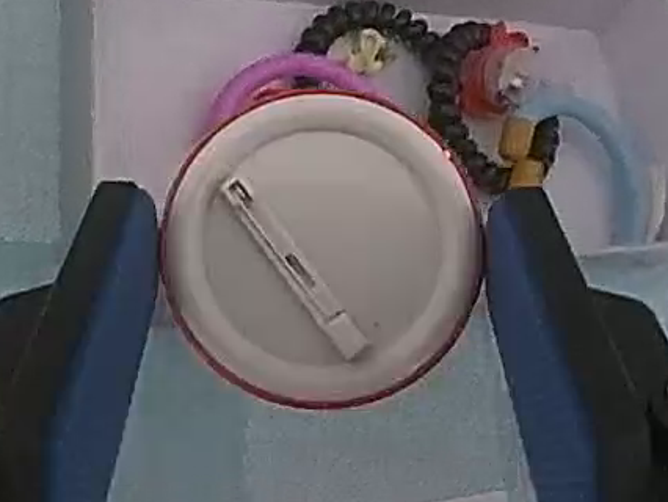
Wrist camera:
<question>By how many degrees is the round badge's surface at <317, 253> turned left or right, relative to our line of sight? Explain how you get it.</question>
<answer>Normal (right, down, forward): [0.04, -0.02, -1.00]
Result: 1° right</answer>
